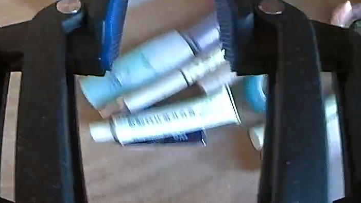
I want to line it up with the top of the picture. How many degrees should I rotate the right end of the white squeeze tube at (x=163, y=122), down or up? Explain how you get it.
Ends: right (x=235, y=104); left (x=90, y=132)
Result: turn it down by 11 degrees
